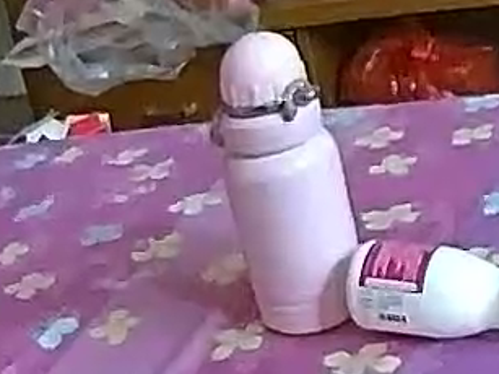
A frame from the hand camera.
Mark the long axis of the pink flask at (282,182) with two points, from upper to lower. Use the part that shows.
(255,32) and (316,332)

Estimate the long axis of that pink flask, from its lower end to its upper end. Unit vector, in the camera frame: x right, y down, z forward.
(-0.22, -0.94, -0.26)

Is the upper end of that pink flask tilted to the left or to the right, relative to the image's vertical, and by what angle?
left by 12 deg

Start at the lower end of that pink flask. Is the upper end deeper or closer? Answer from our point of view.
closer

